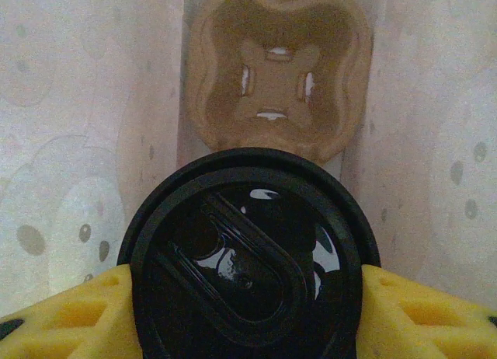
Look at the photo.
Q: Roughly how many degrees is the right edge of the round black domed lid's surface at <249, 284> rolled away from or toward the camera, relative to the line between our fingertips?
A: toward the camera by 2°
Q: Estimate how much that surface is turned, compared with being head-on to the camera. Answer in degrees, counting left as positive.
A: 2
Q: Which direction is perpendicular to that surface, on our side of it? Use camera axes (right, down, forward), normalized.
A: [-0.04, -0.05, -1.00]
